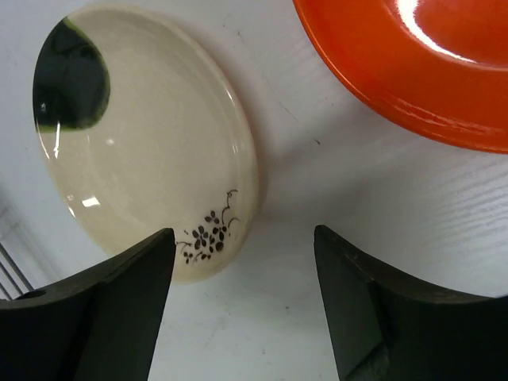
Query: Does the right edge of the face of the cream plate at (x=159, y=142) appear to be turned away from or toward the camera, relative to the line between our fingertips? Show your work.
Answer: Normal (right, down, forward): (-0.42, 0.36, -0.83)
Line between the fingertips: (1.00, -0.01, -0.01)
Result: toward the camera
